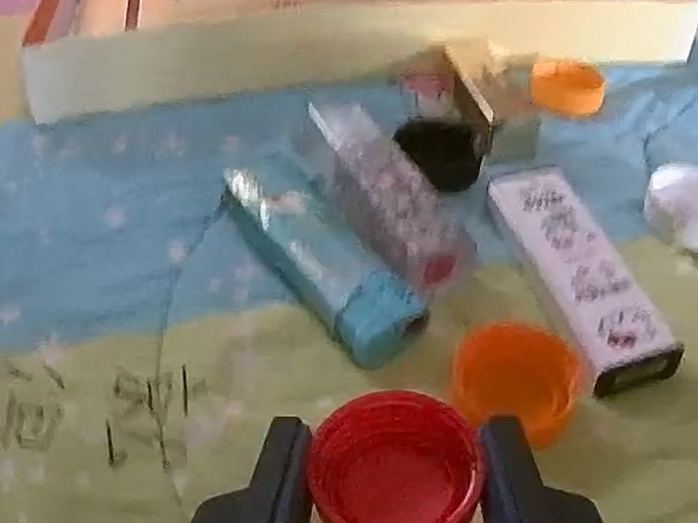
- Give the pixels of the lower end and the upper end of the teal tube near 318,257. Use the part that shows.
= 405,345 and 232,167
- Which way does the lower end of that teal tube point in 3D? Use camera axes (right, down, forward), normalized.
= x=0.56, y=0.55, z=-0.62
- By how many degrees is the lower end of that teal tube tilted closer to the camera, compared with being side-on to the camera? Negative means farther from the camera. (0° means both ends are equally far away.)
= 42
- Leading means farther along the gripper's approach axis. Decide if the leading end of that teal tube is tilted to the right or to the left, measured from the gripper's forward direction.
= to the left
